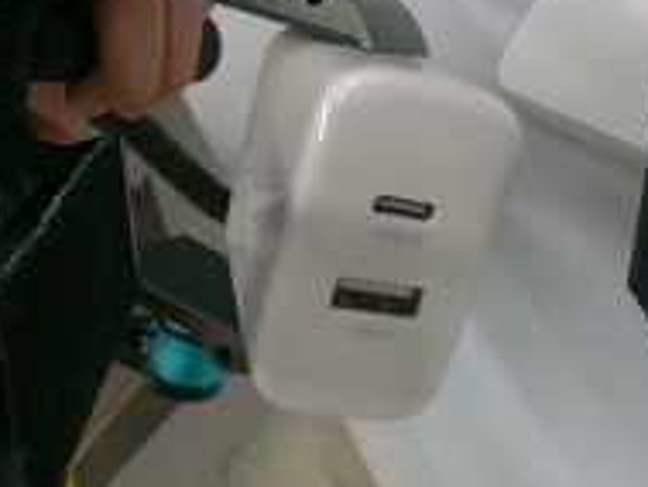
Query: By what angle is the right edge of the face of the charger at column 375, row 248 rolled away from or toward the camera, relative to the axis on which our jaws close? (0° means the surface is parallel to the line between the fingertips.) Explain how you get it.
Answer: Normal (right, down, forward): [0.02, 0.35, -0.94]
Line between the fingertips: [1.00, 0.01, 0.01]
Result: away by 1°
